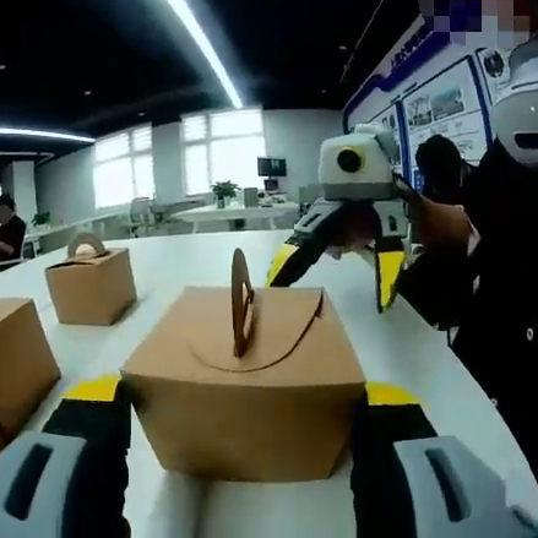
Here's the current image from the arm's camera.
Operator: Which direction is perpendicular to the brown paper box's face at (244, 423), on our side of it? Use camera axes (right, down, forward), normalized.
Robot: [0.00, 0.28, -0.96]
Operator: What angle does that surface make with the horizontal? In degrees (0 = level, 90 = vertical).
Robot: 89°
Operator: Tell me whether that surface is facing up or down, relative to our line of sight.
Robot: Down
